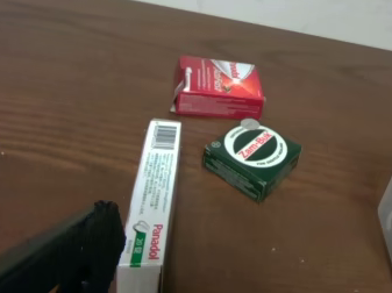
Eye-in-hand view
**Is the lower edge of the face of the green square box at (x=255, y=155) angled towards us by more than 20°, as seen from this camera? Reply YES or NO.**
YES

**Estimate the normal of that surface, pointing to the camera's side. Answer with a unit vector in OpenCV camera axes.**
[0.07, -0.70, -0.72]

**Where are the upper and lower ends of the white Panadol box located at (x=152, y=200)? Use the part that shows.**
(x=164, y=120) and (x=139, y=292)

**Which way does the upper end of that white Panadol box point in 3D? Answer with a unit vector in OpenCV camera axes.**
[0.01, -0.67, 0.74]

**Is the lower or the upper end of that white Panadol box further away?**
Upper

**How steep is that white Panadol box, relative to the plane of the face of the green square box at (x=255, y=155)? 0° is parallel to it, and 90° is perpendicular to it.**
4°

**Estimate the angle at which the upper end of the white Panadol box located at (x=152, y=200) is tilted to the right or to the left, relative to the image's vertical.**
Right by 8°

